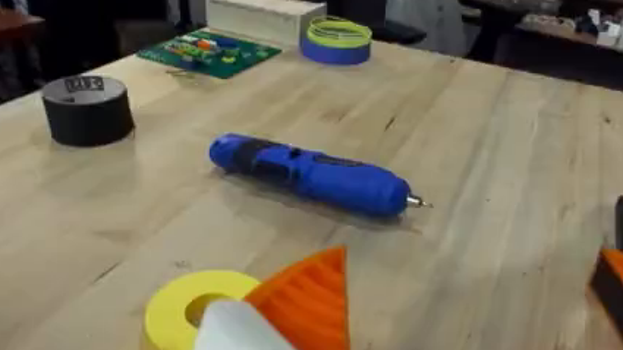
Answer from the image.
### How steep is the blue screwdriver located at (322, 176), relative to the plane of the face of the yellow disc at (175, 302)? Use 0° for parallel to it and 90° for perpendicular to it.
1°

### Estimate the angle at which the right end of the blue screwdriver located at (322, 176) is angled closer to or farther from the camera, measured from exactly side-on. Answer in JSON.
{"direction": "closer", "degrees": 22}

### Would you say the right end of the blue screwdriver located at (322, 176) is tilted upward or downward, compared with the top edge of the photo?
Down

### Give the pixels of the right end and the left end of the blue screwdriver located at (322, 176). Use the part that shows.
(429, 207) and (210, 144)

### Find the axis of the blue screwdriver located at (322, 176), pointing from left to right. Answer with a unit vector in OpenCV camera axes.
x=0.89, y=0.25, z=-0.38

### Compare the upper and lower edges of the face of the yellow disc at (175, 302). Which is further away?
Upper

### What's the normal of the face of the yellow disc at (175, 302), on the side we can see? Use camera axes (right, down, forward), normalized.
x=0.05, y=-0.87, z=-0.50

